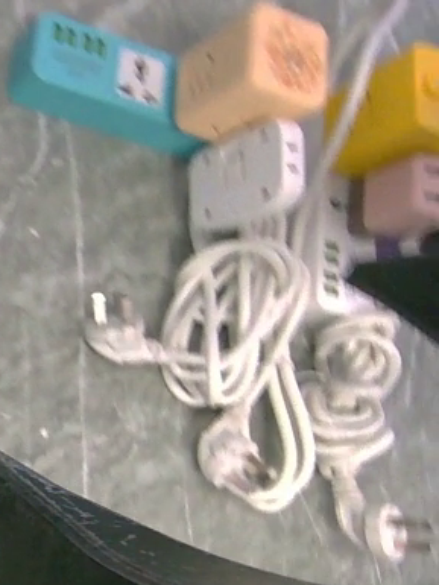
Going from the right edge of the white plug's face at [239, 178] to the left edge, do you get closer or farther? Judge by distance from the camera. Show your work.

Normal (right, down, forward): [-0.75, -0.09, -0.66]
Result: Farther

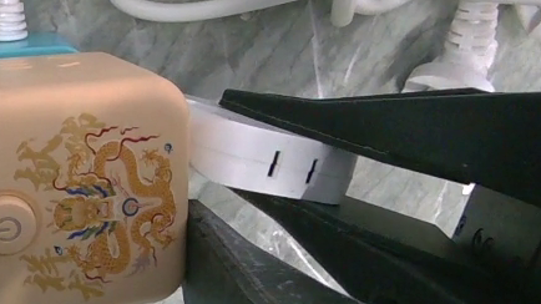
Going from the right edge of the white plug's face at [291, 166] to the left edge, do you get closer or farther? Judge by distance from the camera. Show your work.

Normal (right, down, forward): [0.56, 0.30, -0.77]
Result: Closer

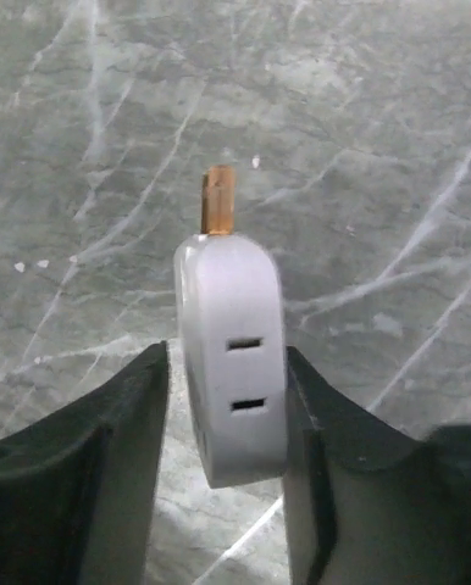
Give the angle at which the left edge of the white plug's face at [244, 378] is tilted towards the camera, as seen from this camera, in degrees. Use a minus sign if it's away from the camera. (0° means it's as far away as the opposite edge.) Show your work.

Normal (right, down, forward): [0.09, -0.03, -1.00]
Result: 6

